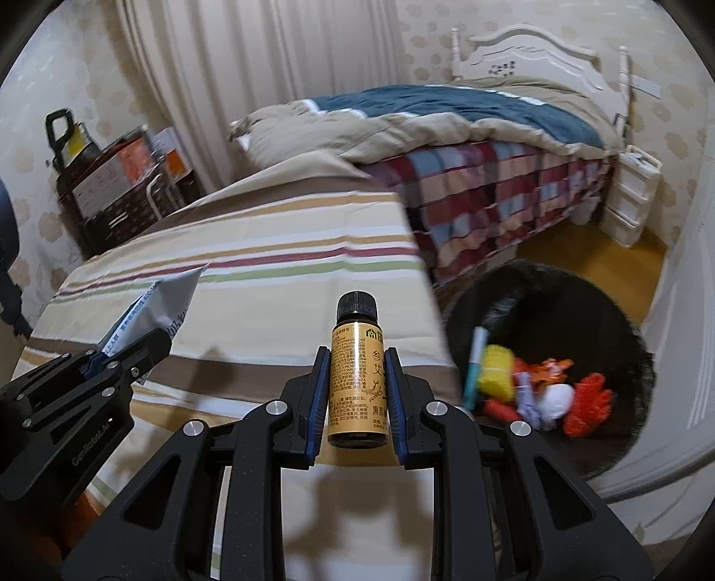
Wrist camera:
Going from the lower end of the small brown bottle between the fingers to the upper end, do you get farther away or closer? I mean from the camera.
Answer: farther away
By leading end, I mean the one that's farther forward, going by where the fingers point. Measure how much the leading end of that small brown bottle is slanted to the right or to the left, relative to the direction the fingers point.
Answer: left by 1 degree
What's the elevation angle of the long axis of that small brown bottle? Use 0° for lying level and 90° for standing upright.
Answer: 0 degrees
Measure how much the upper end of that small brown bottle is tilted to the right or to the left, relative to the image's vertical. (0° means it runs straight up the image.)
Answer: left by 1 degree
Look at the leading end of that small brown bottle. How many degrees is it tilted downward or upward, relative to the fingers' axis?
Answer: up by 31 degrees
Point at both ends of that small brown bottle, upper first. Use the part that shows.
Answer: (356, 291) and (358, 449)
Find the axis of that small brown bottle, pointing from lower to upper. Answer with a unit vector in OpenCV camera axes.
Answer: [-0.01, -0.72, 0.69]
